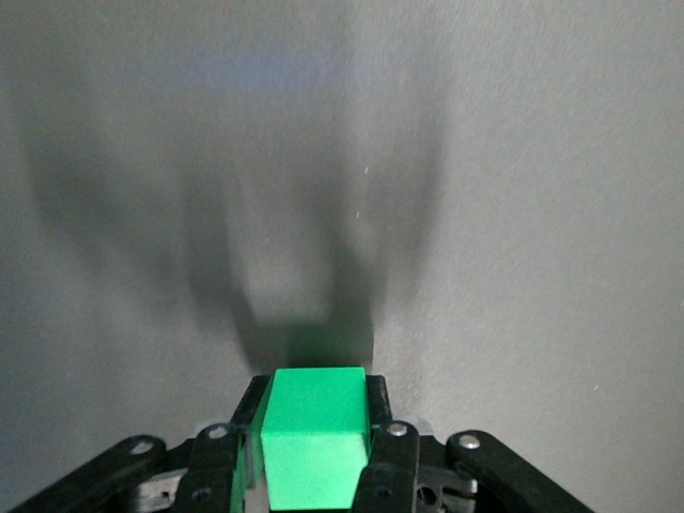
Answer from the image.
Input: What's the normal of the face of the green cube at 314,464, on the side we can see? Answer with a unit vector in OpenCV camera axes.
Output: (0.03, 0.29, -0.96)
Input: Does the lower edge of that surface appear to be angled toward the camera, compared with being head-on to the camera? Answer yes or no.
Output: no
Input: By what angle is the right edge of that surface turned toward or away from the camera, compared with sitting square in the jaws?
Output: 2° away
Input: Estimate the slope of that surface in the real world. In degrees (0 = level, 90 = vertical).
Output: 3°
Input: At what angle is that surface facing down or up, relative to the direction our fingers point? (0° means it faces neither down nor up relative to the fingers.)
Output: 12° down
